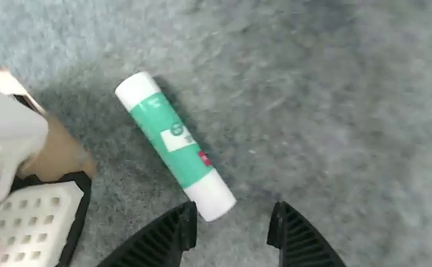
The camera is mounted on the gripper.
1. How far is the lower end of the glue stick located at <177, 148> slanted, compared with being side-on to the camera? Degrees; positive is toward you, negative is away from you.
3
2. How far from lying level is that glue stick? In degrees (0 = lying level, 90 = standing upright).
0°.
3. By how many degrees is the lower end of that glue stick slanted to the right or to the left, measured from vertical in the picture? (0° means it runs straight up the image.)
35° to the right.
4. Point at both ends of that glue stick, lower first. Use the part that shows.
<224, 214> and <127, 77>
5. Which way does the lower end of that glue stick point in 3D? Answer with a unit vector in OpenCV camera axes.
[0.57, 0.82, -0.02]
